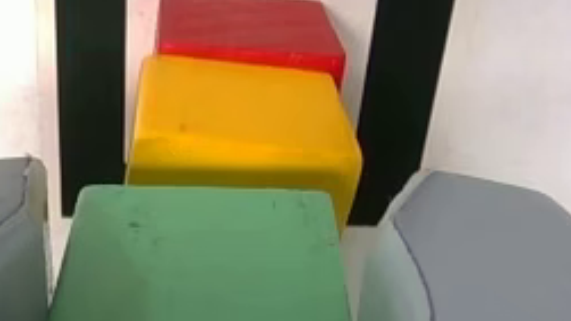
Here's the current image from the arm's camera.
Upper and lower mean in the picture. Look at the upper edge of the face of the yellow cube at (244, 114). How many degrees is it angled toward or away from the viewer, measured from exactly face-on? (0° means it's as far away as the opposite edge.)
away from the viewer by 64 degrees
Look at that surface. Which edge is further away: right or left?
the right edge
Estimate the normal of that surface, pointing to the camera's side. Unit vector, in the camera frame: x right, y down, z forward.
[0.16, -0.87, -0.47]
